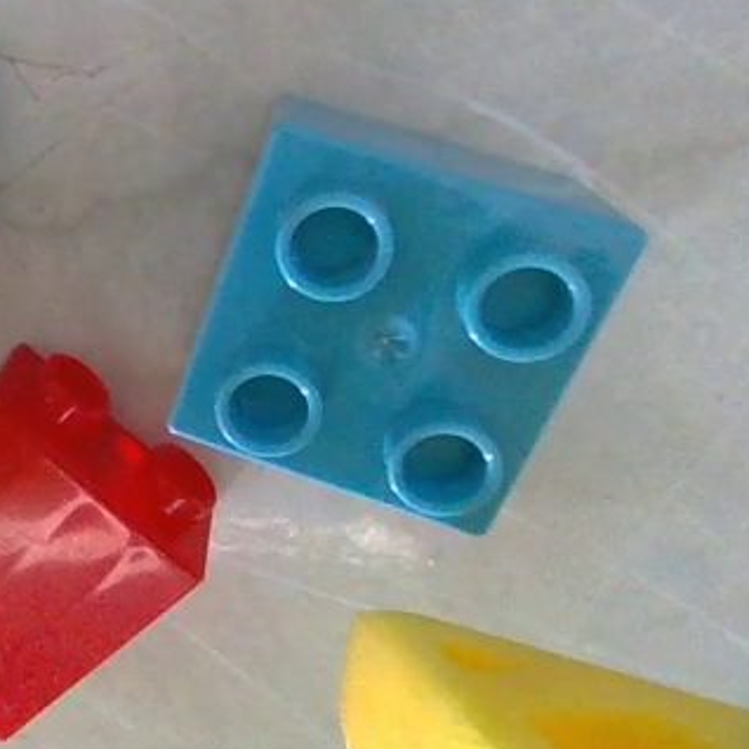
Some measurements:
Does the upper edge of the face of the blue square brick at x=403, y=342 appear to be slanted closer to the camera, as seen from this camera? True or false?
true
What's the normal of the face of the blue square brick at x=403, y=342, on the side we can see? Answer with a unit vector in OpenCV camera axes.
x=0.10, y=0.39, z=-0.92
